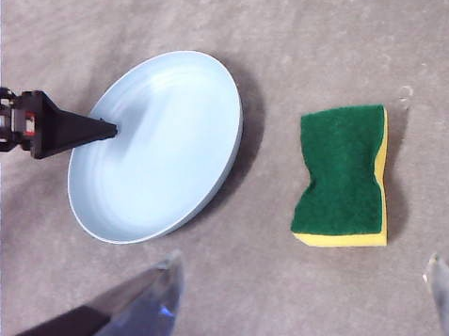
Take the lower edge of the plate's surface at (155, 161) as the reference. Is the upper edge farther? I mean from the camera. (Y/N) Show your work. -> Normal (right, down, forward): [-0.55, -0.37, -0.75]
Result: Y
